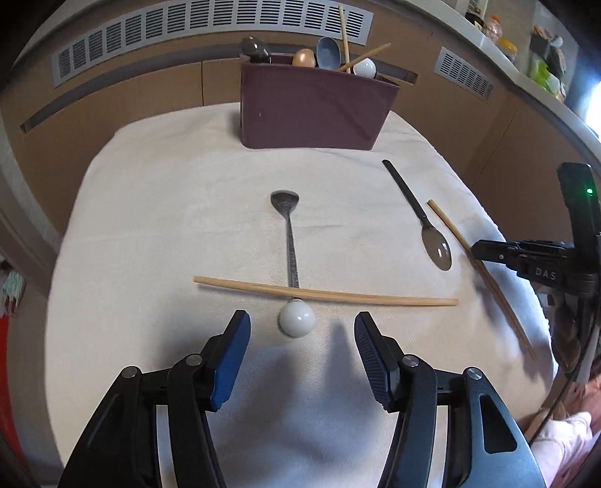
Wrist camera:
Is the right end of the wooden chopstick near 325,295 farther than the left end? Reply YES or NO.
YES
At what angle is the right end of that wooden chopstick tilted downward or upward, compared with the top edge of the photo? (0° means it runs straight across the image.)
Downward by 5 degrees.
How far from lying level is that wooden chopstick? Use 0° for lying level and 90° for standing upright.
2 degrees.
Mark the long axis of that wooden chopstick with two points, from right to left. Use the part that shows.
458,303 and 193,279
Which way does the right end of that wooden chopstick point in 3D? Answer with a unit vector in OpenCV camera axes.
[0.98, 0.13, 0.12]
